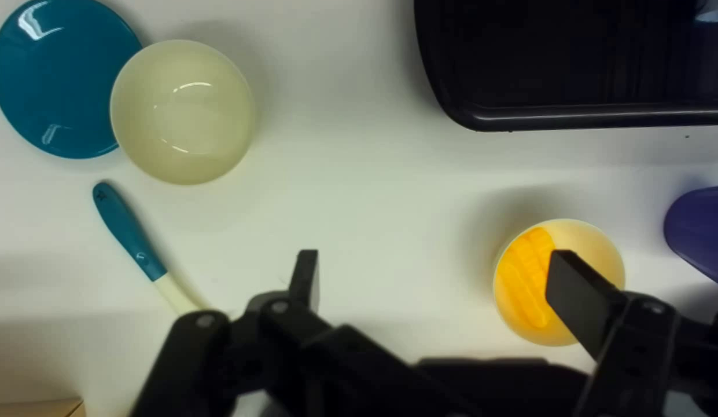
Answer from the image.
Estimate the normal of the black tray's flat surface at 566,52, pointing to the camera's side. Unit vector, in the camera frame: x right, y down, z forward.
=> x=0.03, y=0.15, z=-0.99
